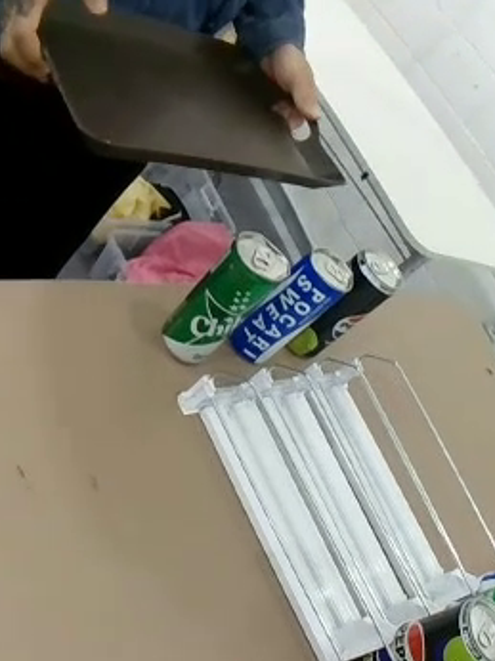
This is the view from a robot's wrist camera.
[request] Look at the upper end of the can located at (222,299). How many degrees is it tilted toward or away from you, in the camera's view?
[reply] Toward me by 35°
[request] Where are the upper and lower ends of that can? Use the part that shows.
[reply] (274,246) and (171,353)
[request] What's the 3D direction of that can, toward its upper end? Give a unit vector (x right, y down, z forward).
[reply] (0.59, -0.56, -0.58)
